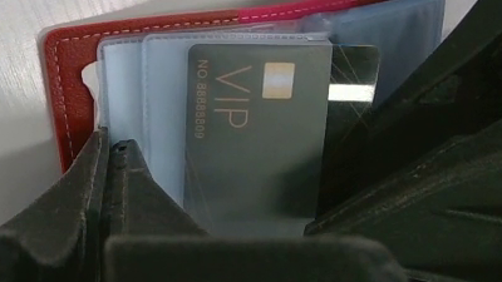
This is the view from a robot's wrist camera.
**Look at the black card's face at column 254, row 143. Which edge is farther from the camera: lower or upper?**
lower

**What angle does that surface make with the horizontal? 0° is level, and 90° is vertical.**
35°

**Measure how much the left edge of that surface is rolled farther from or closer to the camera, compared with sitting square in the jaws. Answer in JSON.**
{"direction": "farther", "degrees": 4}

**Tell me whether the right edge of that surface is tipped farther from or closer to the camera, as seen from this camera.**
farther

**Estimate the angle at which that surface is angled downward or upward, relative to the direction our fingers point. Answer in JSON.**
{"direction": "up", "degrees": 33}

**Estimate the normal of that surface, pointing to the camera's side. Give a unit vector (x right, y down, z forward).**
x=0.13, y=0.40, z=-0.91

